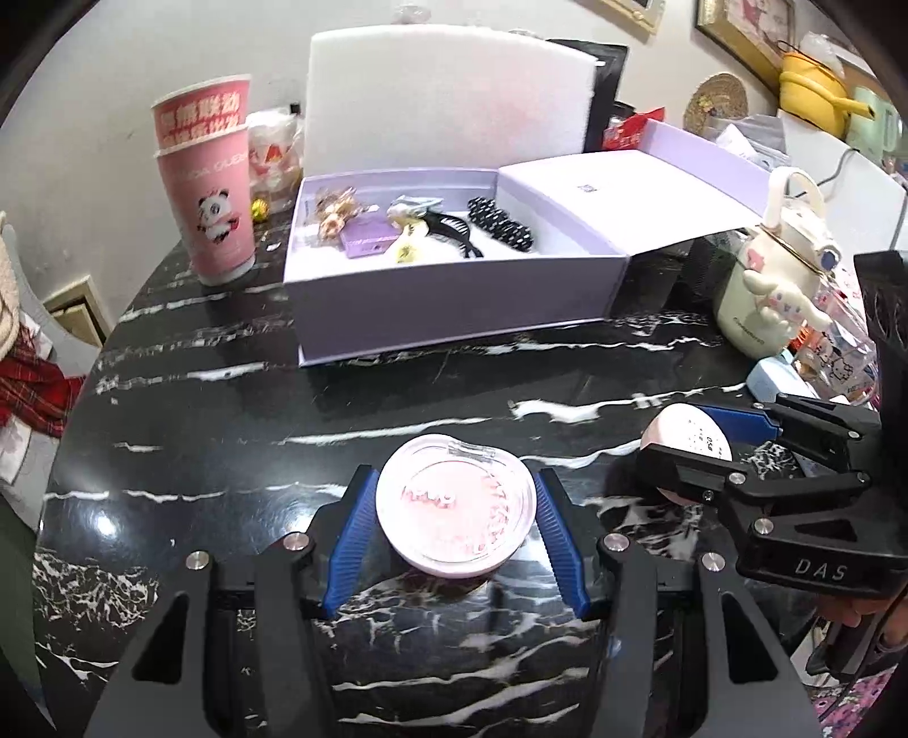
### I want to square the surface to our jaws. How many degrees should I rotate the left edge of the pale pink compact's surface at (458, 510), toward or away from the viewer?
turn it toward the viewer by 1°

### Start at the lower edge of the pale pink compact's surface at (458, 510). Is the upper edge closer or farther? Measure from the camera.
farther

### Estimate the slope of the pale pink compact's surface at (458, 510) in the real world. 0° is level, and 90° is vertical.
6°

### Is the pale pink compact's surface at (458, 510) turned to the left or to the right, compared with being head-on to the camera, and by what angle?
0°

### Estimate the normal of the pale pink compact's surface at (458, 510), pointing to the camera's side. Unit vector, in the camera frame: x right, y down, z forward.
[0.00, -0.67, -0.74]

